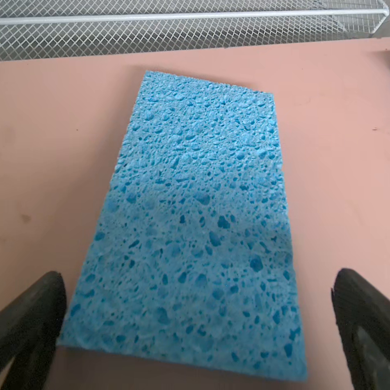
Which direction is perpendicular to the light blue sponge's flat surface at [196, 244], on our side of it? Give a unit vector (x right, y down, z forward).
[0.10, -0.46, -0.88]
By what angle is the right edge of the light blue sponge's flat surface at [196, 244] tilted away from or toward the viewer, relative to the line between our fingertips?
6 deg away.
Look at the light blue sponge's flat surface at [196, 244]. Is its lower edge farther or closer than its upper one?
Closer.
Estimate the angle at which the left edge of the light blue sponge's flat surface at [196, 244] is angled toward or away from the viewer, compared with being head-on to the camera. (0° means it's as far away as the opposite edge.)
6 deg toward.
